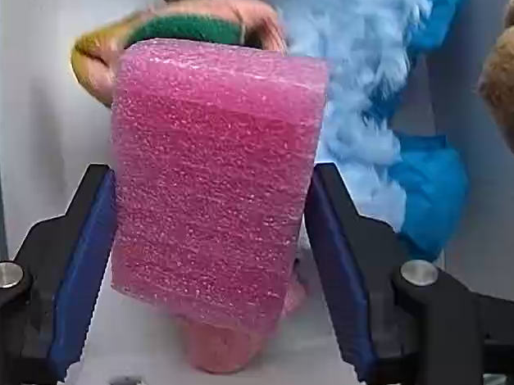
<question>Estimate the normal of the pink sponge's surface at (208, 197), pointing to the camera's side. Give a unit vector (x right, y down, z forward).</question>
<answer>[-0.18, 0.44, -0.88]</answer>
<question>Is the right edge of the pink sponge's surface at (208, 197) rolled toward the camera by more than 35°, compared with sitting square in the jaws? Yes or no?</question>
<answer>no</answer>
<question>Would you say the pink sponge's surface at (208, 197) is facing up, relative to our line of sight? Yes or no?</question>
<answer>no</answer>
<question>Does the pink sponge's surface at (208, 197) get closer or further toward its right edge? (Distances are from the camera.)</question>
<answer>closer</answer>
